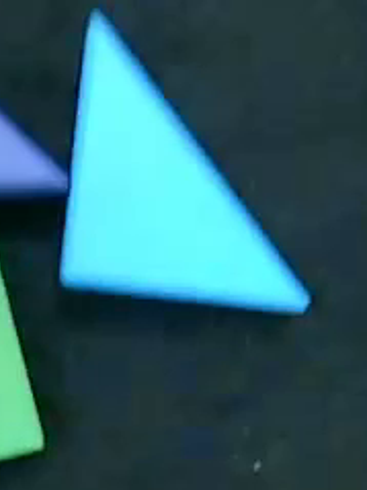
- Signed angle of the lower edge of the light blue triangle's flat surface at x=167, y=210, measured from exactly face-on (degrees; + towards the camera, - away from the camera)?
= 11
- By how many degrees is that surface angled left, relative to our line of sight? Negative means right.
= -16
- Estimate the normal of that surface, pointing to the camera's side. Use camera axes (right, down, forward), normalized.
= [0.29, -0.15, -0.94]
